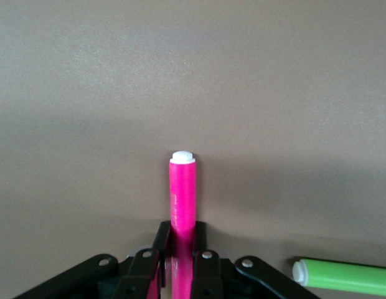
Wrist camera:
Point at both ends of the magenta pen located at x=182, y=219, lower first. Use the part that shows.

x=182, y=298 and x=182, y=151

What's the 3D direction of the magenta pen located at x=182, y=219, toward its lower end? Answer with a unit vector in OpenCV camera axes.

x=-0.01, y=0.99, z=0.12

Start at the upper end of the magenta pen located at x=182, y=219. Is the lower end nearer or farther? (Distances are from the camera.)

farther

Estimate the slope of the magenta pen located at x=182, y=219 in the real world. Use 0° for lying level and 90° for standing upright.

0 degrees

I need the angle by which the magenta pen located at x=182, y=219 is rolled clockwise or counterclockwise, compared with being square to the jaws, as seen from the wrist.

1 degree clockwise

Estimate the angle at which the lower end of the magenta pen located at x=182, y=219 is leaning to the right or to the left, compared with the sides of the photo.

0 degrees

